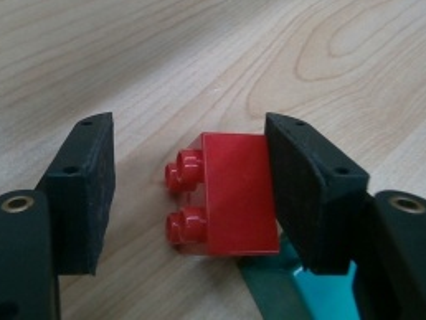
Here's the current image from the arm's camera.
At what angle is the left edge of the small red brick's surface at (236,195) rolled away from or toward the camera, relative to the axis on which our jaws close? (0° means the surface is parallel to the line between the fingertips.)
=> 7 degrees toward
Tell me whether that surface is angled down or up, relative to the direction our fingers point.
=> up
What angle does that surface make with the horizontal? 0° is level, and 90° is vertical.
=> 6 degrees
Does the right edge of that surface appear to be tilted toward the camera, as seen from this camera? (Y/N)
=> N
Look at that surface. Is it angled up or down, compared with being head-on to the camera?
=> up
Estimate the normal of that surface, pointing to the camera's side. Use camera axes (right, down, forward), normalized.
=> (0.27, -0.31, -0.91)
